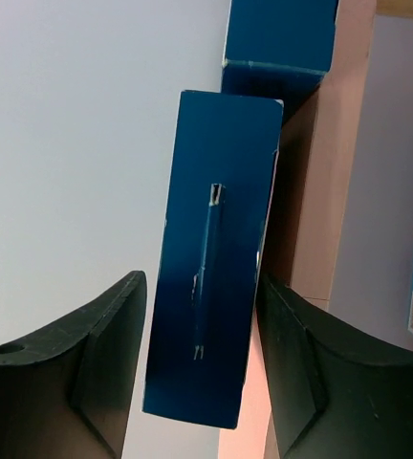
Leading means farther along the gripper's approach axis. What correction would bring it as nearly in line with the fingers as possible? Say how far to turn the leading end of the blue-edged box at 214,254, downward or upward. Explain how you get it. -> Ends: upper 239,95; lower 187,422
Axis, lower to upper (right, down, forward): (0.16, -0.99, -0.06)
Fingers: (-0.01, -0.77, 0.64)
Result: Turn it downward by 43 degrees
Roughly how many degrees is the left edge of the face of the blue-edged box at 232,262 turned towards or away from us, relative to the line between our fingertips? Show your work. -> Normal (right, down, forward): (-0.04, 0.05, -1.00)
Line between the fingertips: (1.00, 0.00, 0.02)
Result: Away from us by 3 degrees
